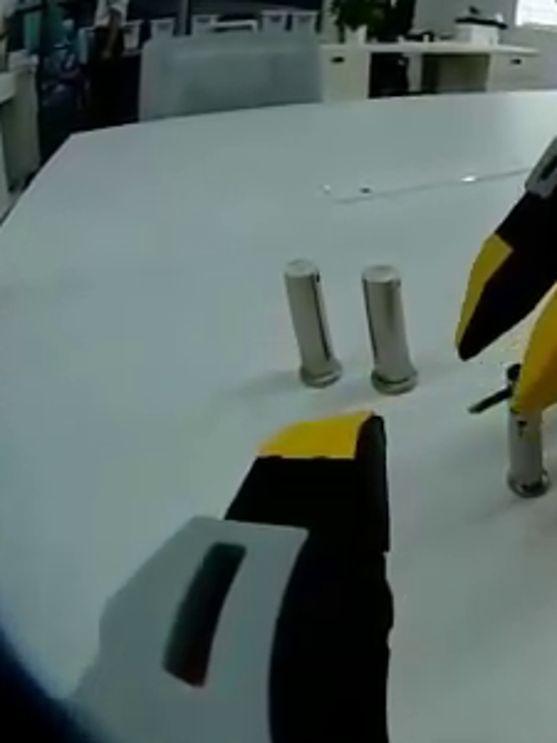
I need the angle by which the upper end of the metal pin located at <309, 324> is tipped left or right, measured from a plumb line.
0°

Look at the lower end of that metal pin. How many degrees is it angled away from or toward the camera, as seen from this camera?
Away by 32°

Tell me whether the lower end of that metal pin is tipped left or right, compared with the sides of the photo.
Right

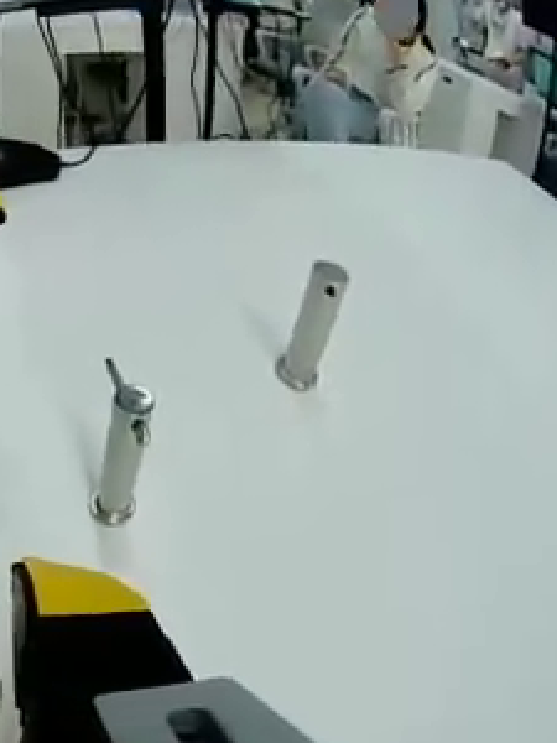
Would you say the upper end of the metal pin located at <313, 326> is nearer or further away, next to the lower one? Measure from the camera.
Nearer

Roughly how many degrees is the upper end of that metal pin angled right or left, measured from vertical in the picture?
Right by 20°

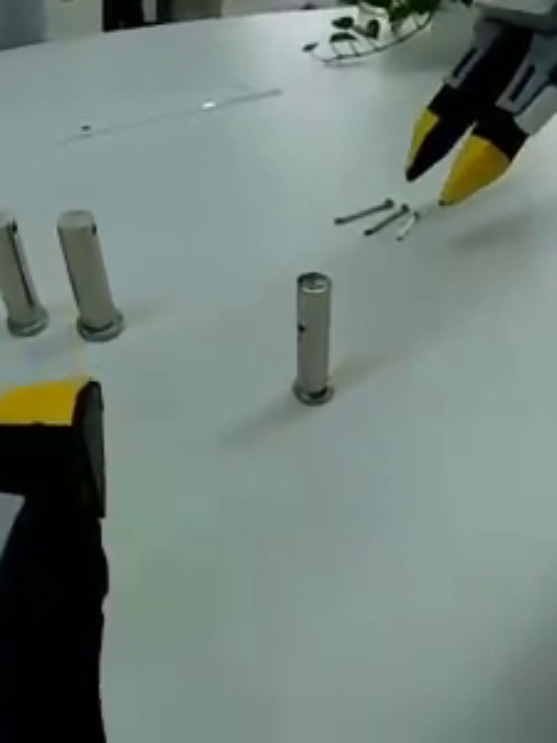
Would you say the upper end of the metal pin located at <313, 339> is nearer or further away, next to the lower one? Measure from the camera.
Nearer

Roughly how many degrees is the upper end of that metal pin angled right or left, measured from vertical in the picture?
Right by 1°

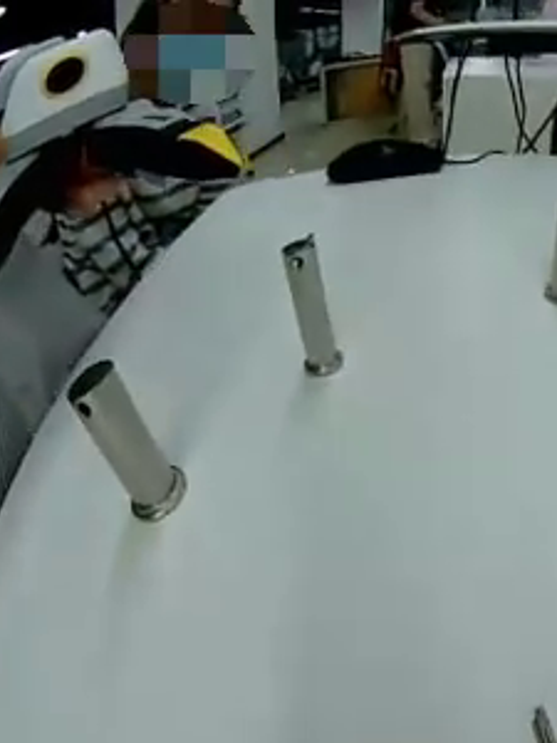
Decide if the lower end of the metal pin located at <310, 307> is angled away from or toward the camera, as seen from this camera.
Away

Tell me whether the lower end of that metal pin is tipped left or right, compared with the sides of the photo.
Right

